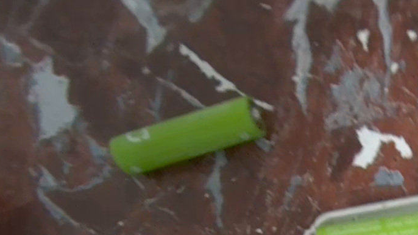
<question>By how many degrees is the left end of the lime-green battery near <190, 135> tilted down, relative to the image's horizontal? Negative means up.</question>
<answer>19</answer>
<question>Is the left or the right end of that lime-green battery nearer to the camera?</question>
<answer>The right end.</answer>
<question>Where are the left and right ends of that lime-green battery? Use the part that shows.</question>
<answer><114, 161> and <258, 112></answer>
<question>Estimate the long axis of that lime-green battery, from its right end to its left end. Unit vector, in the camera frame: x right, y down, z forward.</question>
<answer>x=-0.86, y=0.35, z=0.38</answer>
